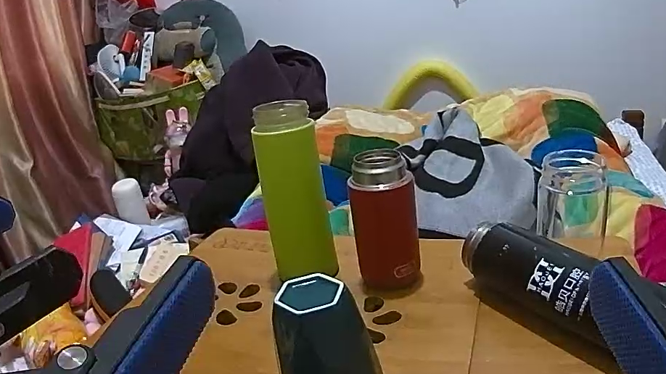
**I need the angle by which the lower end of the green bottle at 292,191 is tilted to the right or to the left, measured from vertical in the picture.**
To the right by 9°.

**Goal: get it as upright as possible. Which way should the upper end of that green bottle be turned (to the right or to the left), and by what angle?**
Turn it to the right by 1°.

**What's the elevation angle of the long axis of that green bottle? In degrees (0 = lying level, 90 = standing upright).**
89°.

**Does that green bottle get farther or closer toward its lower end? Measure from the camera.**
Farther.

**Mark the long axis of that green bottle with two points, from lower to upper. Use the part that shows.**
309,280 and 279,101

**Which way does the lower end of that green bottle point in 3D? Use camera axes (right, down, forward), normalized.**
[0.12, 0.93, 0.34]

